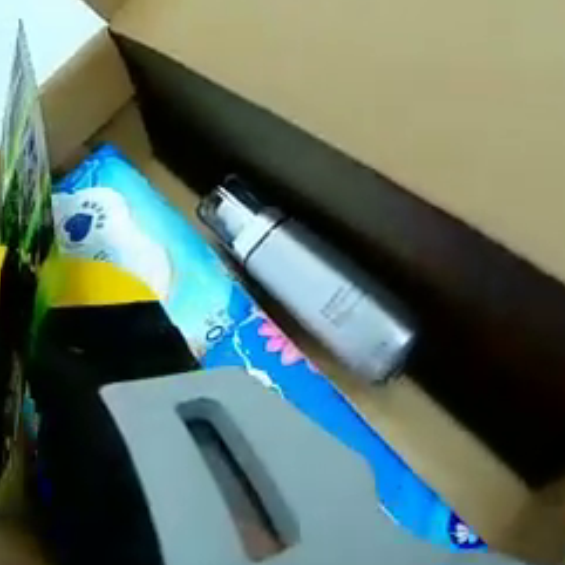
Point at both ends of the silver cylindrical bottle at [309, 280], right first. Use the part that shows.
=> [401, 367] and [213, 190]
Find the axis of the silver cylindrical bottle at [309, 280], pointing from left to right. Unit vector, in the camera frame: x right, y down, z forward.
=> (0.64, 0.63, -0.44)
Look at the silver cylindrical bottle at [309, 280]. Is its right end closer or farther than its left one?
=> Closer.
